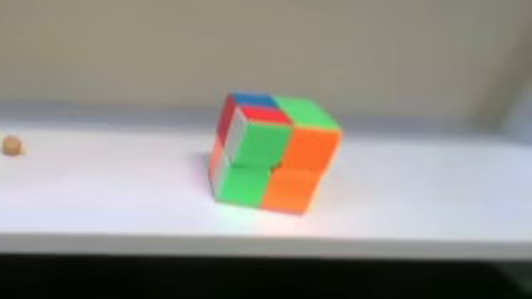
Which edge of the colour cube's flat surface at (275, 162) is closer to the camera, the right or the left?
the left edge
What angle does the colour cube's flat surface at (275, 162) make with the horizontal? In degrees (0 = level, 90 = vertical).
88 degrees
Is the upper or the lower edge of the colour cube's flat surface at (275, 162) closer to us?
the upper edge
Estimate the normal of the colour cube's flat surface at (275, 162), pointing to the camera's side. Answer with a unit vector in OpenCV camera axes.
[0.21, 0.41, -0.89]
